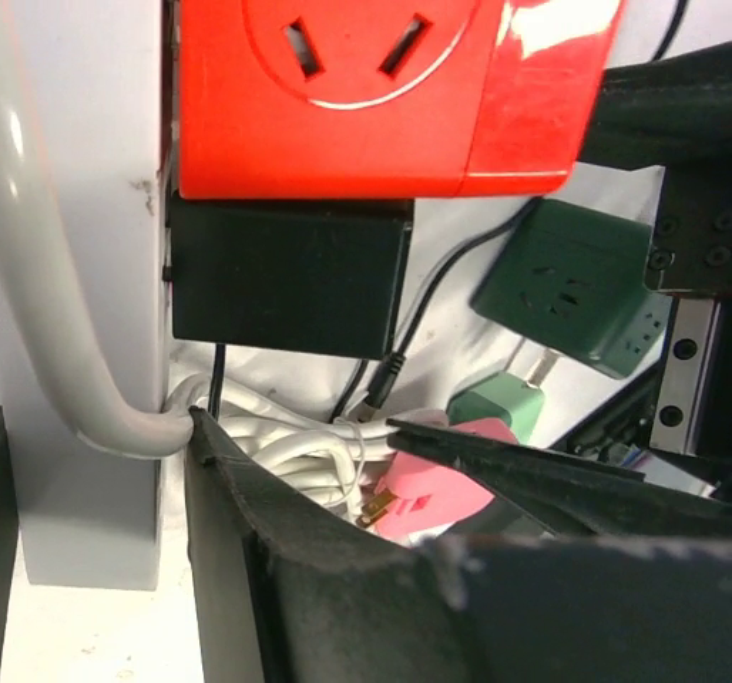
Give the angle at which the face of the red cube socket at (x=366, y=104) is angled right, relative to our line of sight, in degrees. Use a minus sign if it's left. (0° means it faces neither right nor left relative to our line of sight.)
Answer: 11
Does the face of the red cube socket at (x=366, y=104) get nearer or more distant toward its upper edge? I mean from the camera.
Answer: nearer
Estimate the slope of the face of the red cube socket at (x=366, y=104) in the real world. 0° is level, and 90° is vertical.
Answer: 37°
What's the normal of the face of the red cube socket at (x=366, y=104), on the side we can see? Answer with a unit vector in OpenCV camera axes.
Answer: x=0.18, y=0.48, z=-0.86
